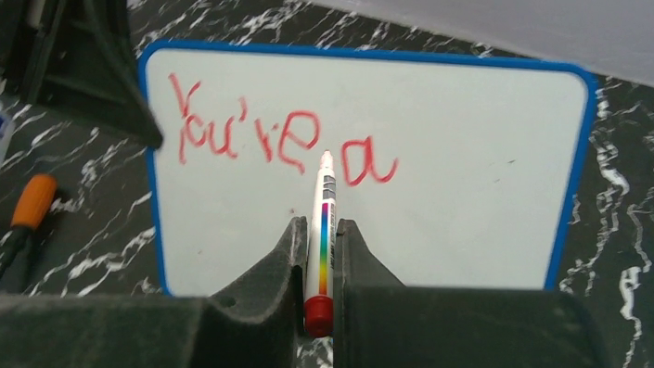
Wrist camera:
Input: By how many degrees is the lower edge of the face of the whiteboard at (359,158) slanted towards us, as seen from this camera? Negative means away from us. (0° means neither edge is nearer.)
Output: -15
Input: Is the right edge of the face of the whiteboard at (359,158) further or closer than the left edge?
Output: Closer.
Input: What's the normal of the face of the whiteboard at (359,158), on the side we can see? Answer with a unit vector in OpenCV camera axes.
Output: (-0.24, 0.32, -0.92)
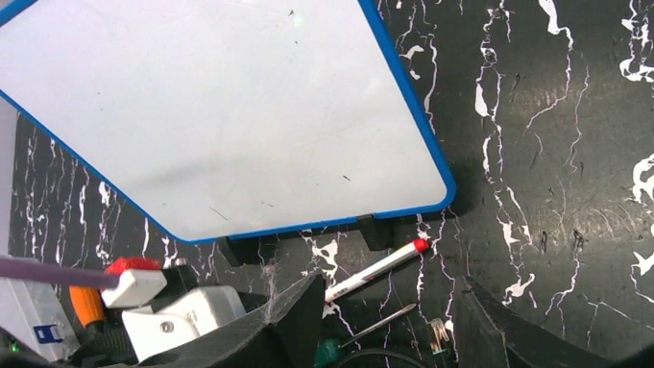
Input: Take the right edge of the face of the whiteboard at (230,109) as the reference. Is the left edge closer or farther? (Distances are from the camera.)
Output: Farther.
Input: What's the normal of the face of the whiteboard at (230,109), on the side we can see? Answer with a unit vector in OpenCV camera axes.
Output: (-0.34, 0.68, -0.65)
